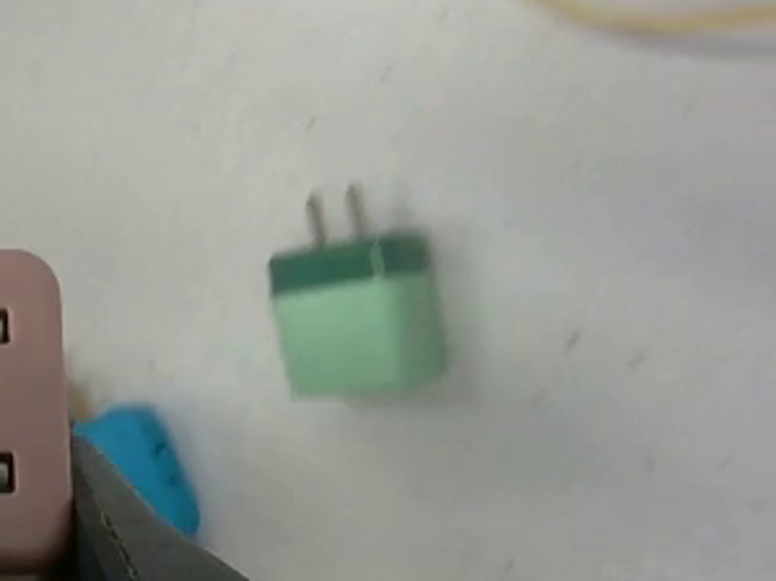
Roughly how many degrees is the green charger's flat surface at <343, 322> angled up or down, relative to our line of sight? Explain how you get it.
Normal (right, down, forward): (-0.41, 0.10, -0.91)
Result: Down by 8°

